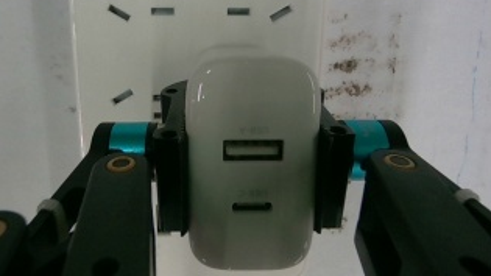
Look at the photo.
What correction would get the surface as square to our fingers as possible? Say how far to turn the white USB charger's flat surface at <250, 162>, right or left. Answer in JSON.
{"turn": "none", "degrees": 0}
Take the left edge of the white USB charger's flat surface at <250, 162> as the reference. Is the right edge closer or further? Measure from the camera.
further
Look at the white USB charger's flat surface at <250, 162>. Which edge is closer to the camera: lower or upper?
the upper edge
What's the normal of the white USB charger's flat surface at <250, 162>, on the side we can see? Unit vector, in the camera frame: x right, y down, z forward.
[0.12, 0.29, -0.95]
